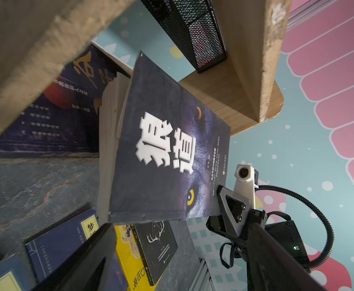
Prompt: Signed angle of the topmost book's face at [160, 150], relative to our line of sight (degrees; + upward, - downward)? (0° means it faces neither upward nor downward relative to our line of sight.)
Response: 3

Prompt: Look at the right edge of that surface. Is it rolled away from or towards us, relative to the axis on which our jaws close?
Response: away

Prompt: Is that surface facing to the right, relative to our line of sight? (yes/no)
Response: yes

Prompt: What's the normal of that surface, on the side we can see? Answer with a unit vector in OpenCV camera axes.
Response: x=0.80, y=-0.06, z=-0.60

